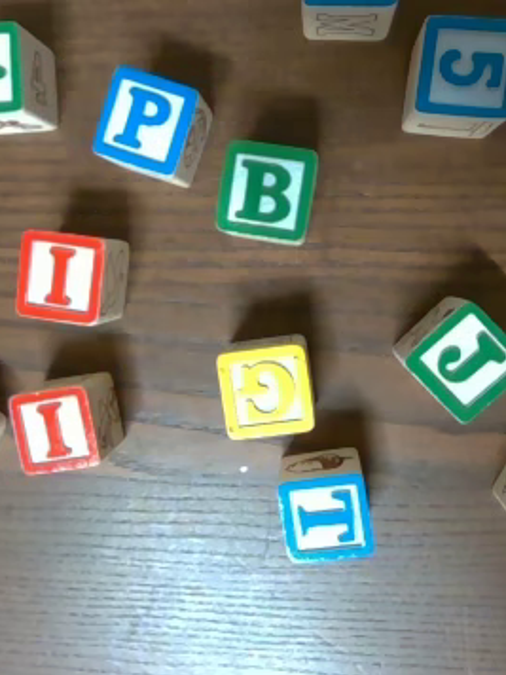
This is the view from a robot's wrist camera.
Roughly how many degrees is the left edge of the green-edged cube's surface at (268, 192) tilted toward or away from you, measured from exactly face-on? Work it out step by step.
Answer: Normal (right, down, forward): x=-0.11, y=0.12, z=-0.99
Result: Away by 5 degrees
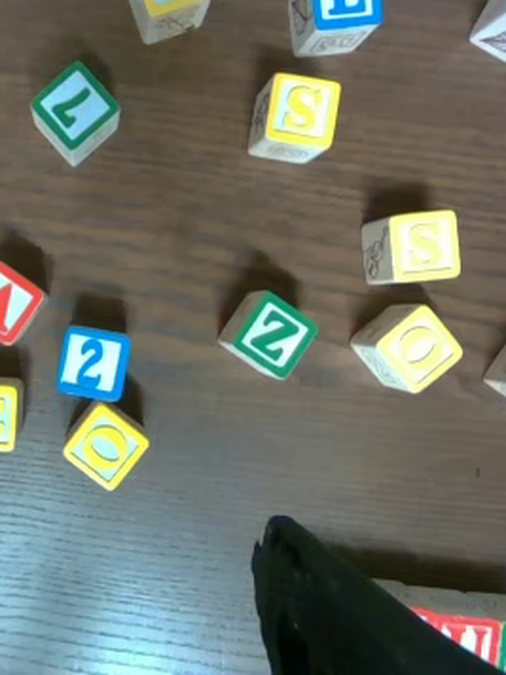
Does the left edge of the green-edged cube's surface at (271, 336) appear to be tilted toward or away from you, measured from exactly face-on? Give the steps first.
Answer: Normal (right, down, forward): x=0.25, y=0.05, z=-0.97
Result: Toward
